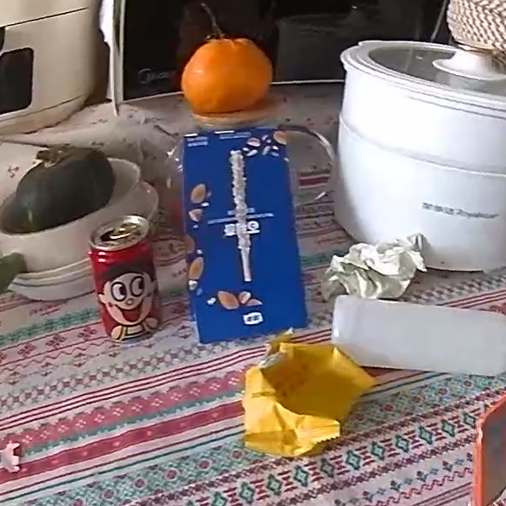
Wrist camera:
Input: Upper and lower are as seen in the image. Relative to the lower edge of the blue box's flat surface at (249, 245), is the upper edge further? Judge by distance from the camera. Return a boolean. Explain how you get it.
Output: Normal (right, down, forward): (0.07, -0.35, -0.94)
Result: true
